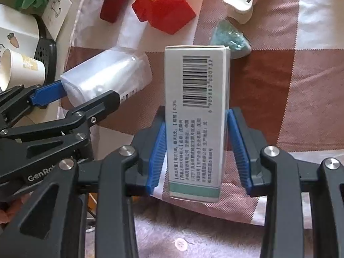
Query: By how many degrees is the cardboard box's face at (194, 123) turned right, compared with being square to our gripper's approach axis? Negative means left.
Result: -13
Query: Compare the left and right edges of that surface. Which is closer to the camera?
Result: Right
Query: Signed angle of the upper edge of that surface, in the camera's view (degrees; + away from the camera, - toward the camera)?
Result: -19
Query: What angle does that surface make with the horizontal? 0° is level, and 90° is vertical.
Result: 12 degrees
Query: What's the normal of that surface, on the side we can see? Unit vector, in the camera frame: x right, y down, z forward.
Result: [-0.33, 0.34, -0.88]
